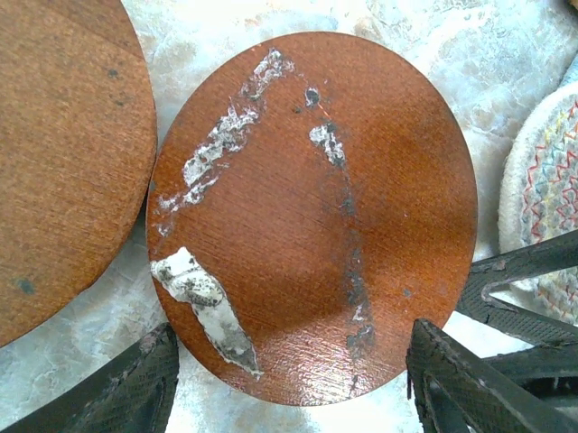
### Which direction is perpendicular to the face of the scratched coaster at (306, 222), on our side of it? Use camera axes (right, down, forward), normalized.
(0.37, 0.06, -0.93)

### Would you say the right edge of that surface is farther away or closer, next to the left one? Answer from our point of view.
Farther away.

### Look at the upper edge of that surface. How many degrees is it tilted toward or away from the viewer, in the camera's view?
Toward by 5 deg.

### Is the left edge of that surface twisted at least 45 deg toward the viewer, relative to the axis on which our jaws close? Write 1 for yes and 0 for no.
0

